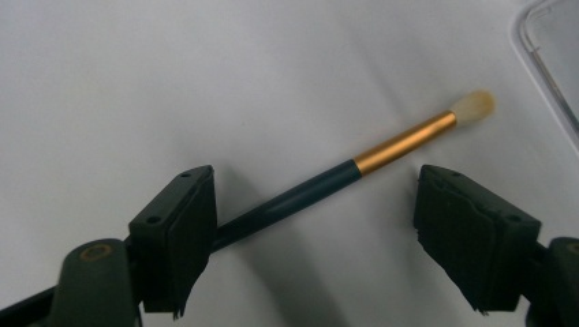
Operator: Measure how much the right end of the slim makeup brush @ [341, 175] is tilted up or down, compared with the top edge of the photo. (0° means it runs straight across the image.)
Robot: 27 degrees up.
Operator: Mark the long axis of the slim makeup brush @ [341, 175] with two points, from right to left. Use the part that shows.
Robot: [493, 97] and [209, 244]
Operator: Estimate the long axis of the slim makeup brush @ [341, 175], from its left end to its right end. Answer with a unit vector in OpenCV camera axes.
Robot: [0.88, -0.47, -0.11]
